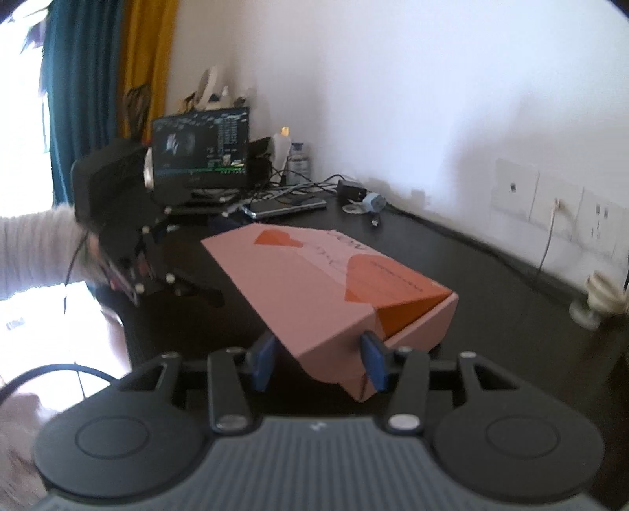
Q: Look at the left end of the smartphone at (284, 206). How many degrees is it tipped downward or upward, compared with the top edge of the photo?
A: downward by 7°
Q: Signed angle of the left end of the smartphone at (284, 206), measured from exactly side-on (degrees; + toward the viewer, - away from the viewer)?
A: 23
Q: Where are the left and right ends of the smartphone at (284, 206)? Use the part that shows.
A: (241, 212) and (326, 202)
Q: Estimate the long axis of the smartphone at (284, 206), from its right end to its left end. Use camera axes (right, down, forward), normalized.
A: (-0.87, 0.18, -0.45)
